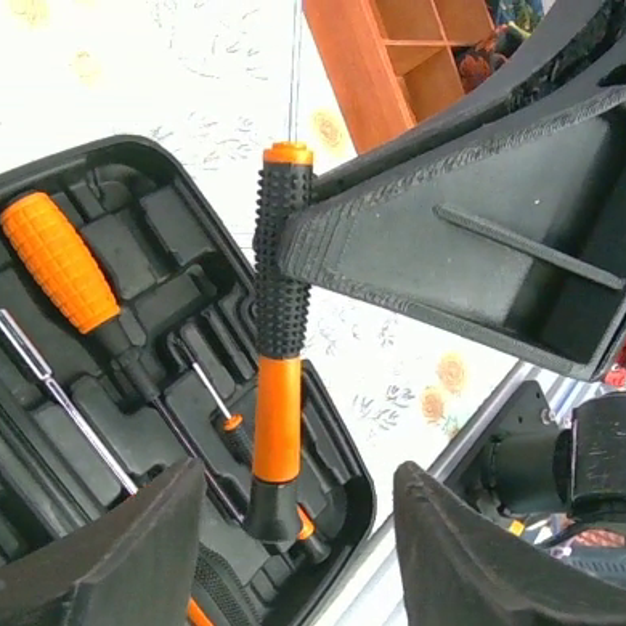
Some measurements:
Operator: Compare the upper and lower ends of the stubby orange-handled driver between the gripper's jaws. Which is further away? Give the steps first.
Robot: Ends: lower (x=279, y=541); upper (x=277, y=141)
Axis, upper to lower (right, down, forward): (-0.02, 0.97, 0.23)
Result: the lower end
